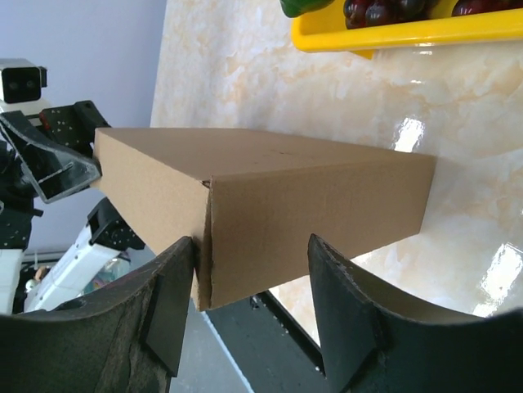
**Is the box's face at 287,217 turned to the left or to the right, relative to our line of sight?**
Right.

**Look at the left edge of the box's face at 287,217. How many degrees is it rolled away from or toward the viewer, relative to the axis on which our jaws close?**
Toward by 37°.

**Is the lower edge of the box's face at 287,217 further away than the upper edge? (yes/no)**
Yes.

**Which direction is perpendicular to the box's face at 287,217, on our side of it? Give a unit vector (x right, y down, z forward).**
[0.61, 0.22, -0.76]

